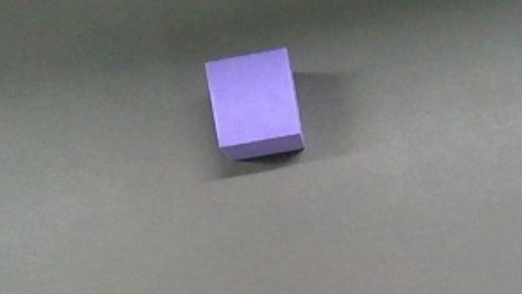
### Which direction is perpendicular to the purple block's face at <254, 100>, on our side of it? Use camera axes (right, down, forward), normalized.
[-0.15, -0.18, -0.97]

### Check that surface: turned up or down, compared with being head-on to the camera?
Up

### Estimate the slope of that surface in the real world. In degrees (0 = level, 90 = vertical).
1 deg

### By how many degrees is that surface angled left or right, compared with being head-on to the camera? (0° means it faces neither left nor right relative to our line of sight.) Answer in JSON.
{"direction": "left", "degrees": 9}

